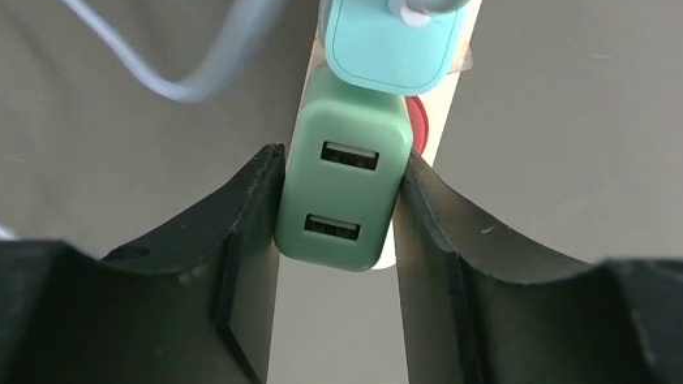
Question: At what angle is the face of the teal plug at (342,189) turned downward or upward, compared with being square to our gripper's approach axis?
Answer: up by 32 degrees

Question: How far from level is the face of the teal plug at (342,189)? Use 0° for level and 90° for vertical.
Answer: 10 degrees

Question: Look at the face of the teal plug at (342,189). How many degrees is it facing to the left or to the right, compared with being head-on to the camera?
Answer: right by 1 degree

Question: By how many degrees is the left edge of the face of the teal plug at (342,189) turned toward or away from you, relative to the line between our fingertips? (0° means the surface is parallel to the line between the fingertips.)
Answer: toward by 1 degree

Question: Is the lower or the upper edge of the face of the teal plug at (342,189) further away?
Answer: lower

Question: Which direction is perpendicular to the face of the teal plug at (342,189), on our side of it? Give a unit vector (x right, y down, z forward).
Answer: (0.02, 0.49, -0.87)

